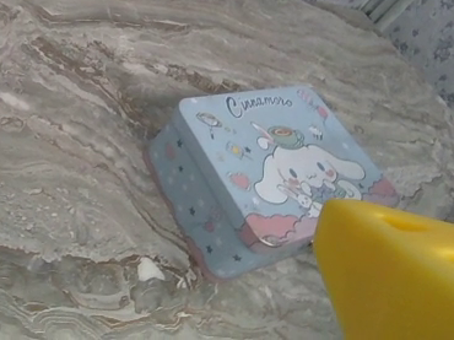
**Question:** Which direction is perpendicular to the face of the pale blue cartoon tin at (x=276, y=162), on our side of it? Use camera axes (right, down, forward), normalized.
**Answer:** x=0.53, y=-0.53, z=-0.66

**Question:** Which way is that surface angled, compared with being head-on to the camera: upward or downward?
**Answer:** upward

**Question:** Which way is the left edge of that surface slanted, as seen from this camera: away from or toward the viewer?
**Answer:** toward the viewer

